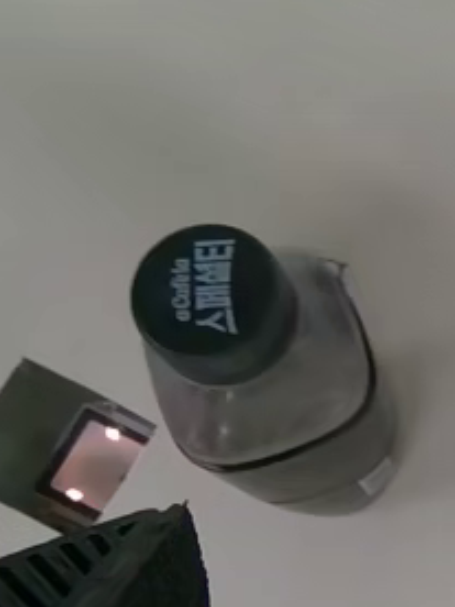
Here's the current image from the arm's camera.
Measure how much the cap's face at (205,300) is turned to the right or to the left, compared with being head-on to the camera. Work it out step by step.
Normal (right, down, forward): (-0.28, -0.36, -0.89)
Result: left by 19 degrees

